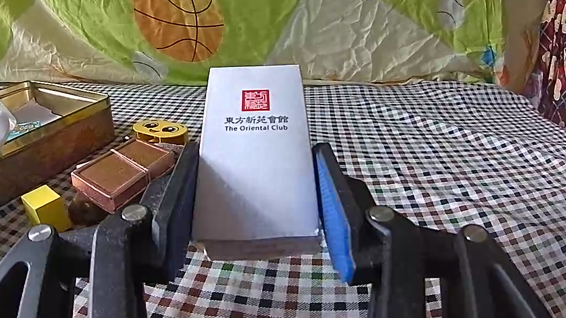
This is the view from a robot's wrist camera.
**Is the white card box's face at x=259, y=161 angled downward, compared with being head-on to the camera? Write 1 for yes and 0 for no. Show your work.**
Normal (right, down, forward): x=-0.01, y=-0.49, z=-0.87
Result: 0

